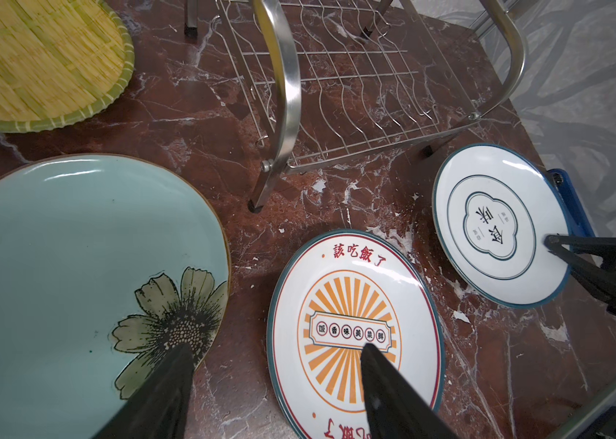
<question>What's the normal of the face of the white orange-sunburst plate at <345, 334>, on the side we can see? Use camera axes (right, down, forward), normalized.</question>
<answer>(0.42, -0.32, -0.85)</answer>
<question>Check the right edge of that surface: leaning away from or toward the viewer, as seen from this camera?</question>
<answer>away from the viewer</answer>
